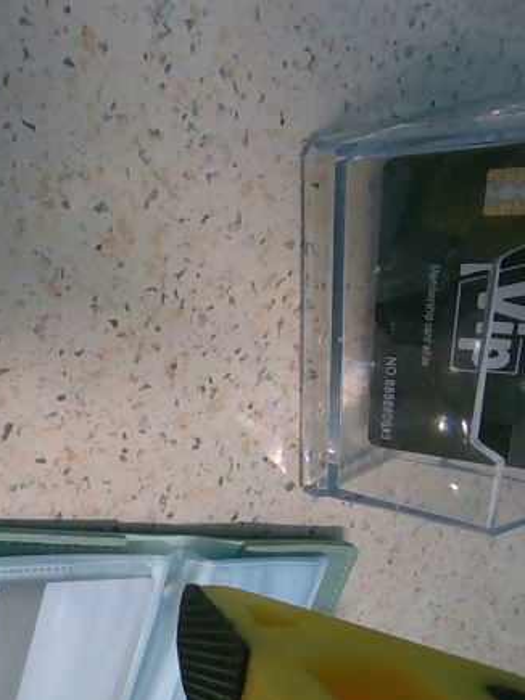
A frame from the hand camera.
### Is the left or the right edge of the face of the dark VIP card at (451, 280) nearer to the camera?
the right edge

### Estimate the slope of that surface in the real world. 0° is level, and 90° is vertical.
84°

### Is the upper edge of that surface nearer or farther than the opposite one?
nearer

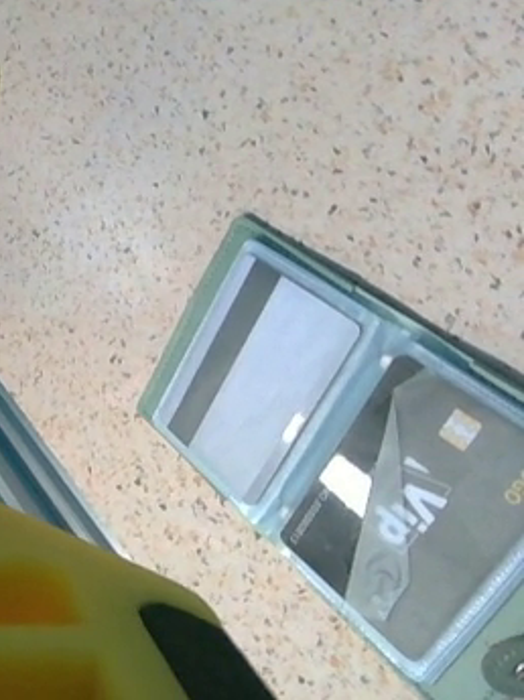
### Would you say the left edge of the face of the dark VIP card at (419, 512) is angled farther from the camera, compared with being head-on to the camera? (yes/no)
yes

